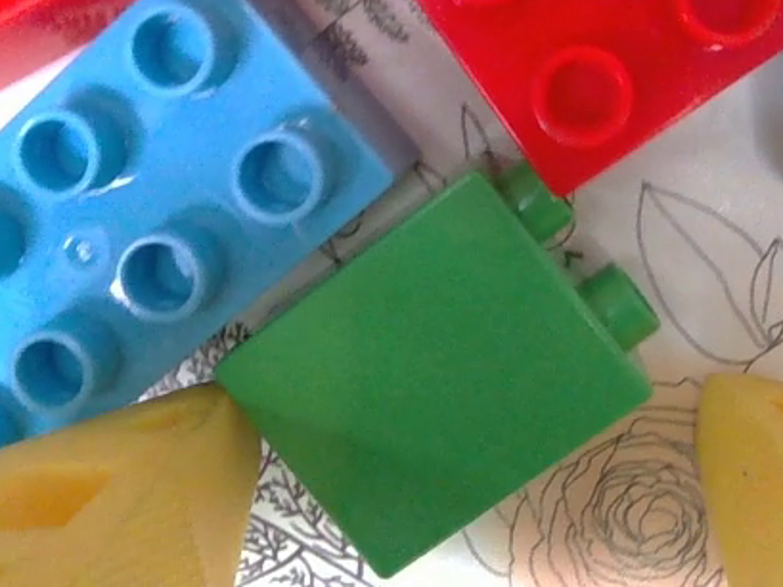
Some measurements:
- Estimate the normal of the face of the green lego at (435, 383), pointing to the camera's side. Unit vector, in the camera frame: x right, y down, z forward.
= [-0.17, 0.34, -0.92]
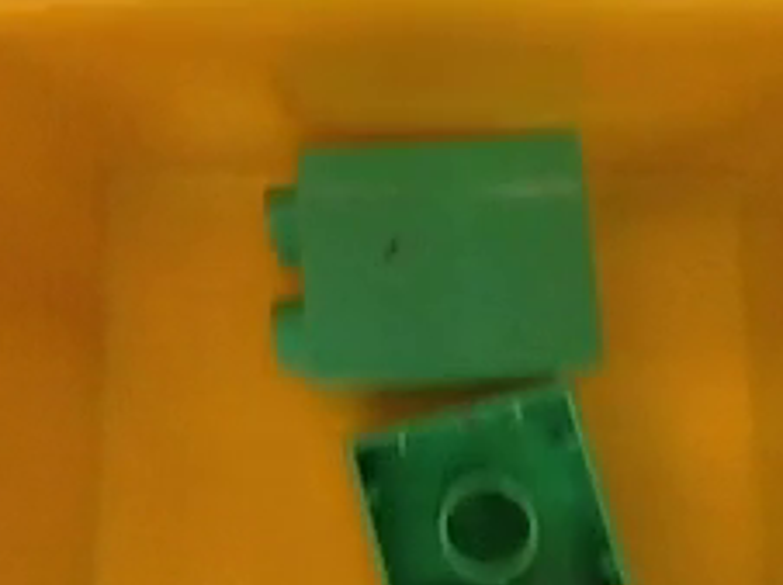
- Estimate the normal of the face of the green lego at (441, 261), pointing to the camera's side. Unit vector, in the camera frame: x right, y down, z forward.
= [-0.01, -0.15, -0.99]
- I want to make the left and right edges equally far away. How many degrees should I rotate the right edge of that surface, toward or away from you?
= turn it 2 degrees toward me
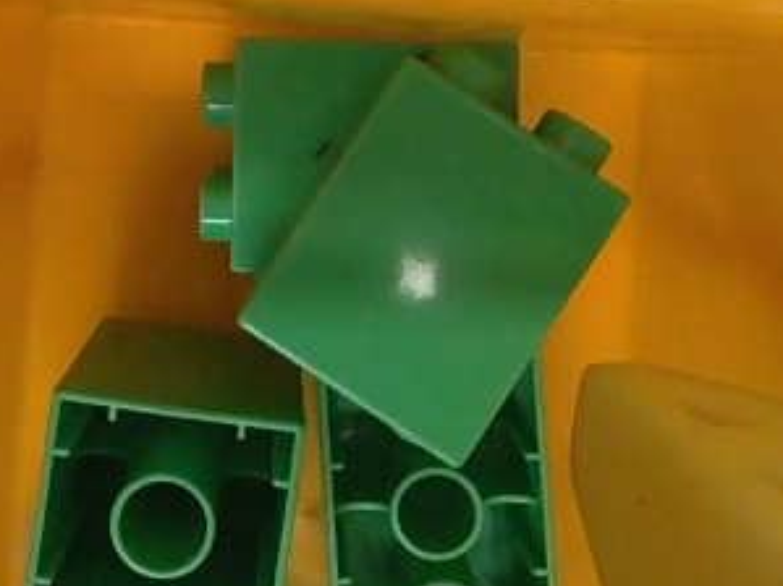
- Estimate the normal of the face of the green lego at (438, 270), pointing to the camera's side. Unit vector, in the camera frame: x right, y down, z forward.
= [0.07, 0.14, -0.99]
